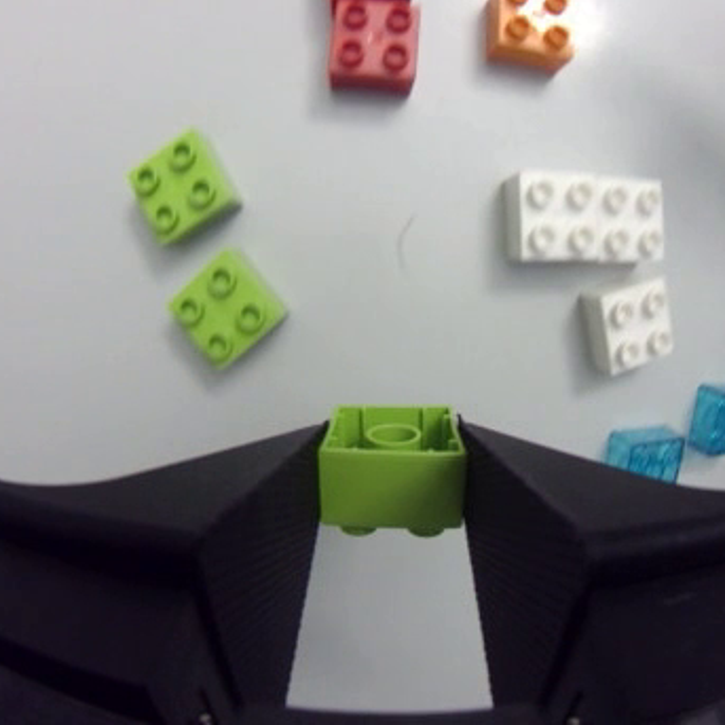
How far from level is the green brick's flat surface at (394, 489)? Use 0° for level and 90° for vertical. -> 4 degrees
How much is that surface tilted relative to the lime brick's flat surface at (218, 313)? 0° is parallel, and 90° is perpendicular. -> 7 degrees
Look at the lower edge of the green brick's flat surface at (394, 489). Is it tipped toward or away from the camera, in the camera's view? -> Away
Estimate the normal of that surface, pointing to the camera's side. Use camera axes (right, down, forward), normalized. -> [-0.06, 0.25, -0.97]
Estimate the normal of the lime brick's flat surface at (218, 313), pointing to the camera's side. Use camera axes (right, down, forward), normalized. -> [0.05, 0.19, -0.98]
